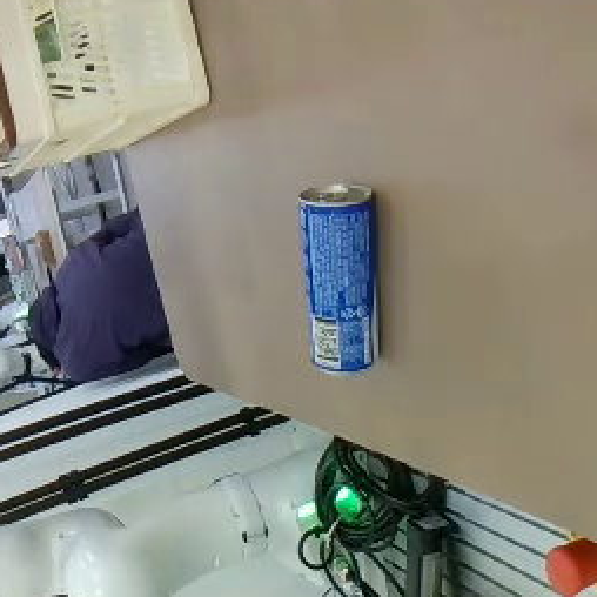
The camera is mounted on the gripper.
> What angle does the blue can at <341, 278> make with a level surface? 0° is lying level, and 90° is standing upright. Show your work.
Ends: lower <348, 373>; upper <333, 184>
Axis, upper to lower (right, down, forward): [0.09, 0.93, 0.36]
Up: [-0.89, 0.22, -0.39]
Result: 1°
